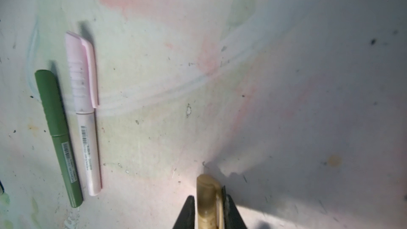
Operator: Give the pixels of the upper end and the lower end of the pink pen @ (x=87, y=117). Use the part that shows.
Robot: (x=78, y=33) and (x=94, y=195)
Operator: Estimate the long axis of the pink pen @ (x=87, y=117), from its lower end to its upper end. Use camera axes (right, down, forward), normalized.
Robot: (0.12, -0.97, -0.23)
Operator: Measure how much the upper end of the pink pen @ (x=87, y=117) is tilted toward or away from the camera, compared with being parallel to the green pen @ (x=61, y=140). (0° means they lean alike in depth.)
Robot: Toward by 7 degrees.
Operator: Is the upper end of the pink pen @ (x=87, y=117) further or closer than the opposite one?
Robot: Closer.
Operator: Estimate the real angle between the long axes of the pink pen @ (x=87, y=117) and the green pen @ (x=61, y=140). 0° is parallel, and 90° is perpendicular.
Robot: 9 degrees.
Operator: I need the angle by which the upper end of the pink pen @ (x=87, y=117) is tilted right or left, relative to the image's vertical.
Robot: Left by 6 degrees.
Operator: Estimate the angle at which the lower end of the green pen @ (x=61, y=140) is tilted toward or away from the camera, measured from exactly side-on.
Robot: Away by 15 degrees.
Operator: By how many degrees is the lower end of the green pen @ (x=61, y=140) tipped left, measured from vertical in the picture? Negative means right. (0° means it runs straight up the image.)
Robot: -15
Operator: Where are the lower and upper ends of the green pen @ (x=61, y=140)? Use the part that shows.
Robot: (x=78, y=206) and (x=42, y=69)
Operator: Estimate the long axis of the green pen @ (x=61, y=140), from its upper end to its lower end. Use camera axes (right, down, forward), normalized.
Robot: (0.03, 0.98, 0.19)
